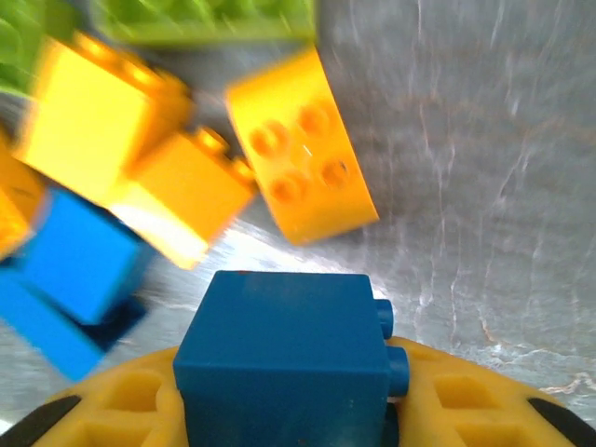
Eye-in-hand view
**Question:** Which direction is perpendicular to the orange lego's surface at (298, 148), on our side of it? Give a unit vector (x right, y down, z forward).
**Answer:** (-0.16, 0.24, -0.96)

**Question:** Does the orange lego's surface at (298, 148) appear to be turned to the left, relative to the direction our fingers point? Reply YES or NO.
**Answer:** YES

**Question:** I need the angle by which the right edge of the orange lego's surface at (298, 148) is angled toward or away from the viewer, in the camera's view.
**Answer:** 9 degrees toward the viewer.

